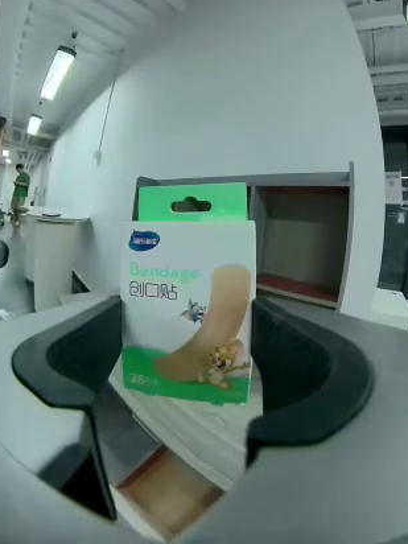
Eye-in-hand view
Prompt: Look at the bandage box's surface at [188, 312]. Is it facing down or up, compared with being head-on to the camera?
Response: down

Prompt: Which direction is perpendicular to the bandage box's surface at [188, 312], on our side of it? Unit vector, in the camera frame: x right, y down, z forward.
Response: [-0.06, 0.21, -0.98]

